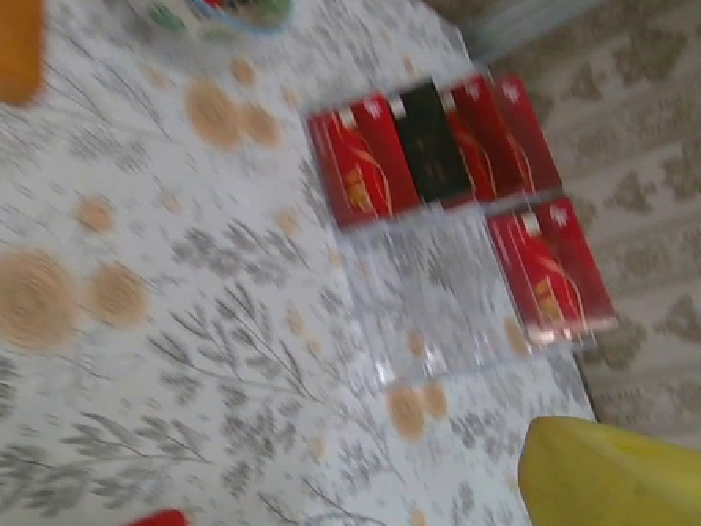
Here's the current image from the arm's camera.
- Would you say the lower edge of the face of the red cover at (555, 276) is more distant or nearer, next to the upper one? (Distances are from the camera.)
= nearer
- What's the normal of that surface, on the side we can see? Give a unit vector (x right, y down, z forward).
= [0.04, -0.20, -0.98]
